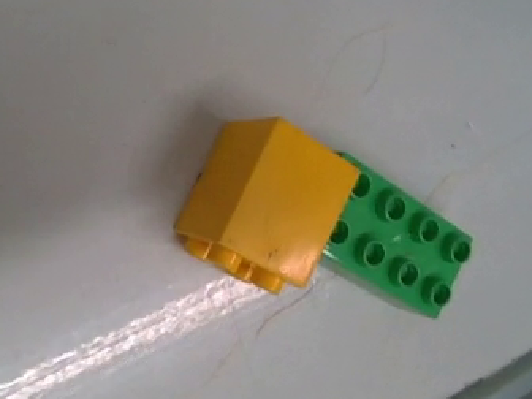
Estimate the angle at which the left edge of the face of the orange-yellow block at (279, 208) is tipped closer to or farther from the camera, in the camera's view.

closer by 31°

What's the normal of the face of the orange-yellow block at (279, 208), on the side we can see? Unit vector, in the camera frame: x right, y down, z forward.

x=0.49, y=0.06, z=-0.87

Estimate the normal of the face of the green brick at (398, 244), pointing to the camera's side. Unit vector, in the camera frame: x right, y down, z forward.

x=0.52, y=0.07, z=-0.85

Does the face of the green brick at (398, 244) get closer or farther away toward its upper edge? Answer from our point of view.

closer

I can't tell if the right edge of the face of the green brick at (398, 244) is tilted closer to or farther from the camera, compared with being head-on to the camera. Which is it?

farther

